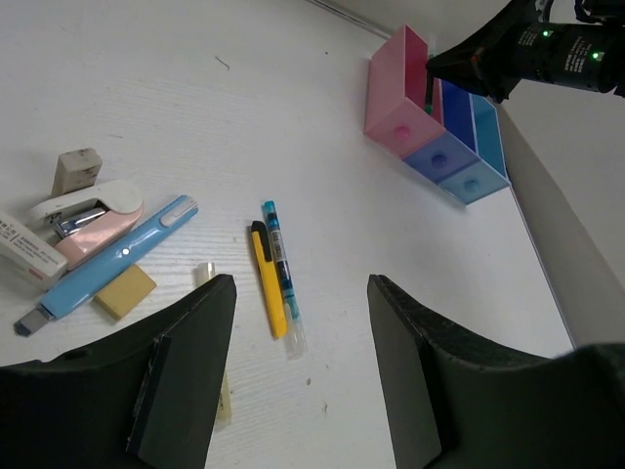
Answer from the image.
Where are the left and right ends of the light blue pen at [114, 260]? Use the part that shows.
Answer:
[17, 333] and [193, 199]
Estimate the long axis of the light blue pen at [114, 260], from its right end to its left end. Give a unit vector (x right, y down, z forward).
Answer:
x=-0.51, y=0.59, z=-0.63
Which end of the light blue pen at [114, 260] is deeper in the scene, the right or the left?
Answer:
Right.
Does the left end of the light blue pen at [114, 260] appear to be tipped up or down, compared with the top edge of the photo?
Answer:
Down.
